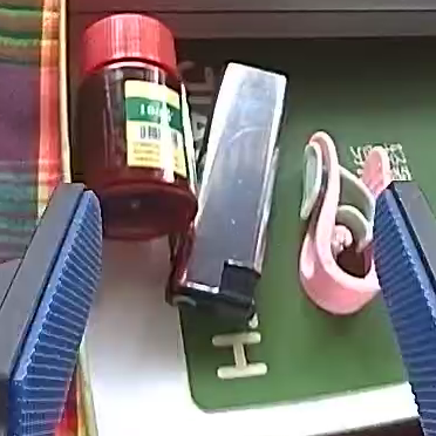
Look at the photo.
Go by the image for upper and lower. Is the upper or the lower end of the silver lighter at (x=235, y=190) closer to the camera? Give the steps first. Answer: Ends: lower (x=215, y=313); upper (x=254, y=66)
Axis, upper to lower (right, down, forward): (-0.15, 0.87, -0.47)
Result: lower
